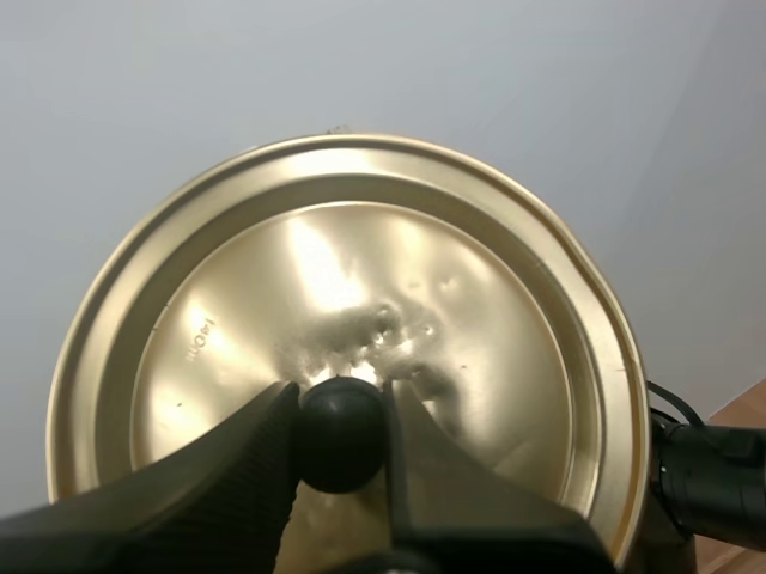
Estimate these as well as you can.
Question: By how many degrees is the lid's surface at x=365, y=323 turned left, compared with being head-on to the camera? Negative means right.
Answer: 4

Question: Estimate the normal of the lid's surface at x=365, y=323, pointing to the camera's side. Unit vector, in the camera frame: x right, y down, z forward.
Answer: x=-0.04, y=-0.11, z=-0.99

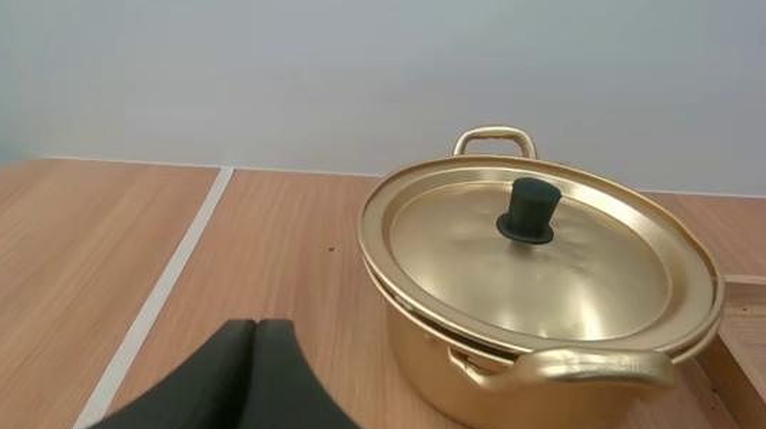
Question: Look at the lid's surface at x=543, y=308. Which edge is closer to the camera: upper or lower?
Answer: The lower edge.

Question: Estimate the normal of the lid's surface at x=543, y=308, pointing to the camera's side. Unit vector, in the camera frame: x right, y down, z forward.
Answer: x=0.07, y=-0.85, z=-0.53

